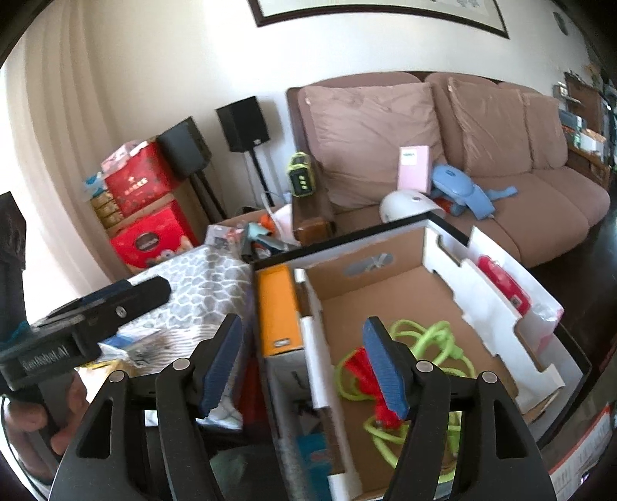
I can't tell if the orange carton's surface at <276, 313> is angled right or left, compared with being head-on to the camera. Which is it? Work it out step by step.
Normal (right, down, forward): (-0.22, -0.84, -0.50)
Result: Left.

